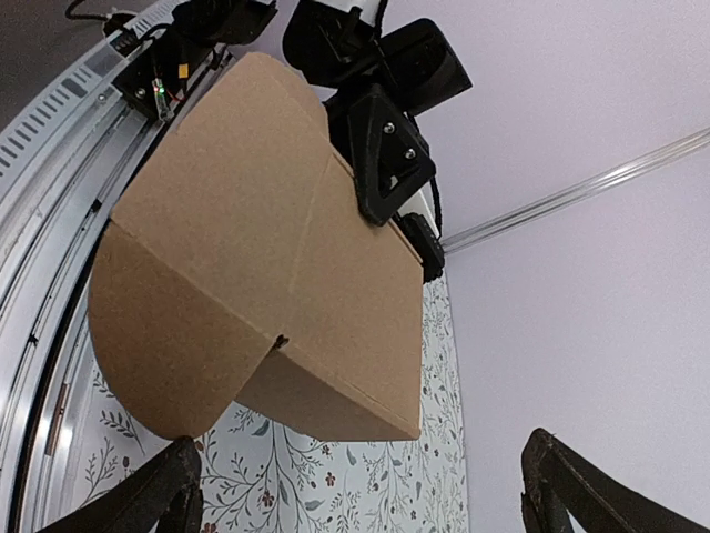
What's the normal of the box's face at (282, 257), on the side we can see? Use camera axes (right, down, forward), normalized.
[0.83, -0.27, -0.48]

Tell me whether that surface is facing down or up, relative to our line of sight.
up

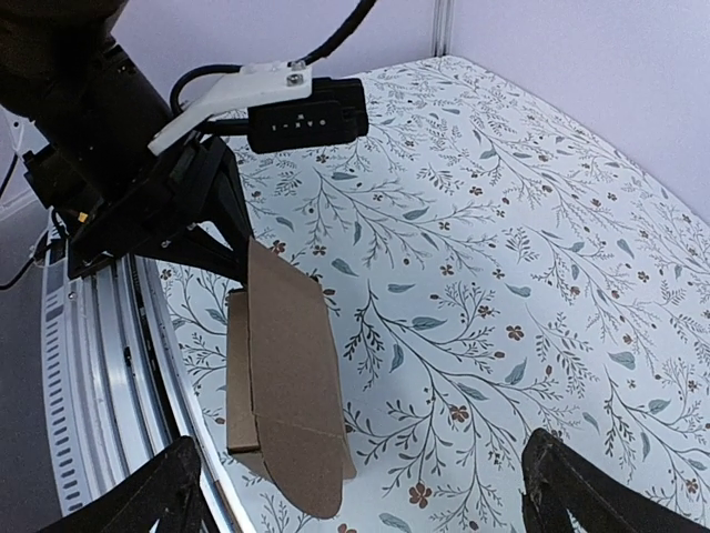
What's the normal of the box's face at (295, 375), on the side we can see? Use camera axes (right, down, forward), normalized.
[0.77, -0.48, -0.42]

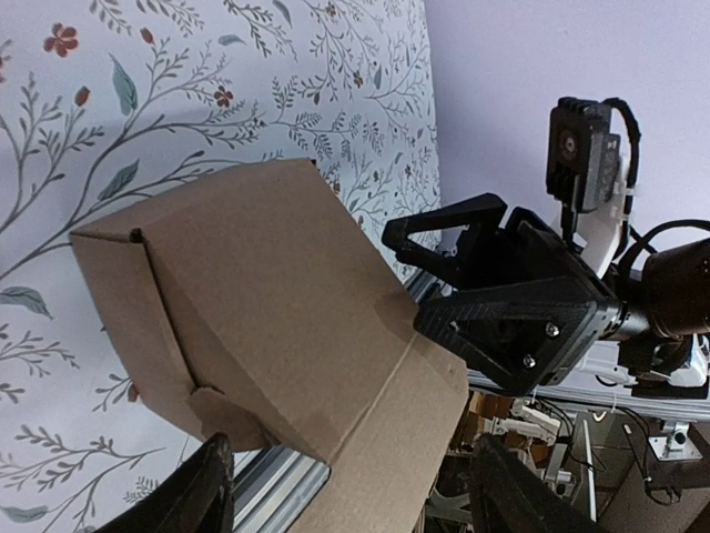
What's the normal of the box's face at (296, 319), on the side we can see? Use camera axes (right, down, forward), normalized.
[0.67, -0.42, -0.61]

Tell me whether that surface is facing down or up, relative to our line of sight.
up

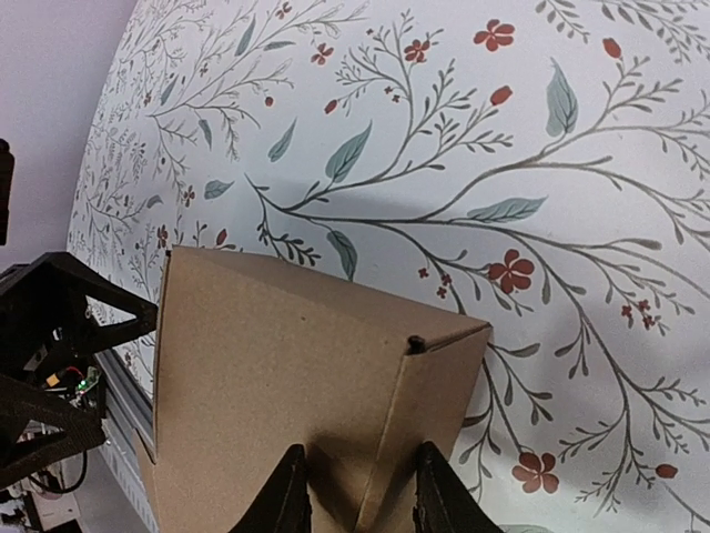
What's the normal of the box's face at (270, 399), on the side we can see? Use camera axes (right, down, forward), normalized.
[-0.56, -0.06, -0.83]

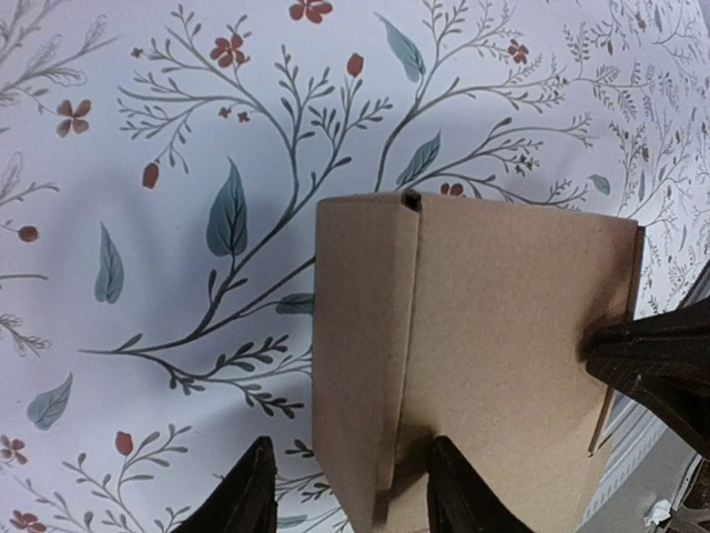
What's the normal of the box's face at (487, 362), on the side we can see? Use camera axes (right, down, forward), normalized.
[0.35, 0.16, -0.92]

